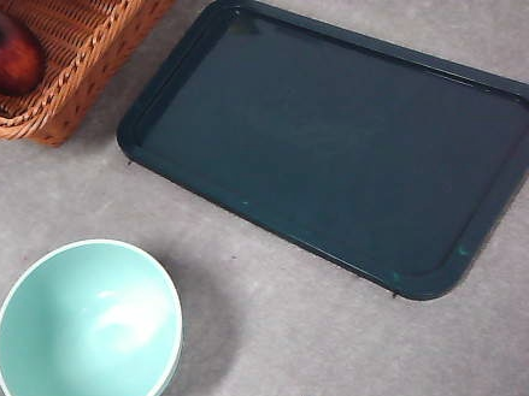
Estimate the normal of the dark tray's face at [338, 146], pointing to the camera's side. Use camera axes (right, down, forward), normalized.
x=-0.10, y=-0.49, z=-0.87
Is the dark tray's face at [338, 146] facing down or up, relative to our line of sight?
Up.
